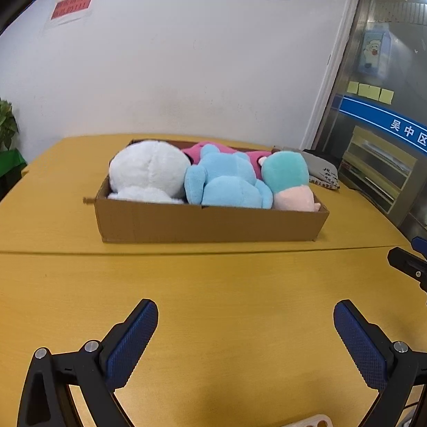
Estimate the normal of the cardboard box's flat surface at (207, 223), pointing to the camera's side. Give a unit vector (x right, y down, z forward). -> [0.18, 0.61, -0.77]
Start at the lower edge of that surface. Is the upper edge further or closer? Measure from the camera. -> Closer.
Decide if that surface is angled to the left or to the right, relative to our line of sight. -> To the right.
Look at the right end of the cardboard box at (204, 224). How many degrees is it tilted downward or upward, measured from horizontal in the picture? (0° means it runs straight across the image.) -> Downward by 1 degree.
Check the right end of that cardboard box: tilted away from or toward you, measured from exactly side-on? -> Away from me.
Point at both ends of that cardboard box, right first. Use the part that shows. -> (328, 229) and (82, 223)
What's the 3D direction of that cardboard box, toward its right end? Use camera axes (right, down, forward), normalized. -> [0.97, 0.04, 0.25]
